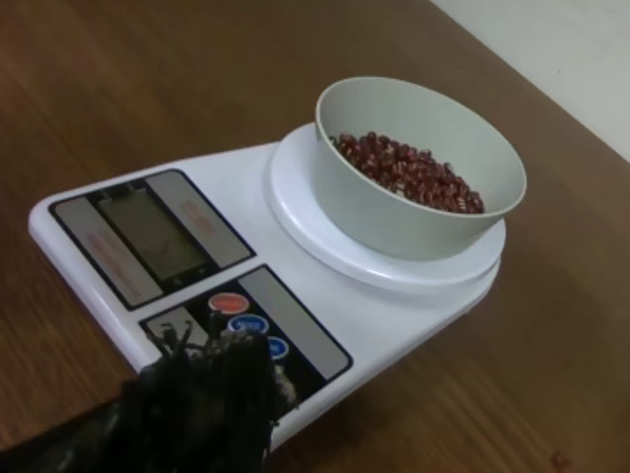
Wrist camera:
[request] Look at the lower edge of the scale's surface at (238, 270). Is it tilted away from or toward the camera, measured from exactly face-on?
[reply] Toward the camera
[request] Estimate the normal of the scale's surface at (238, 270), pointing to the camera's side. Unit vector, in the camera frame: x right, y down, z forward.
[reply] x=0.18, y=-0.64, z=-0.74
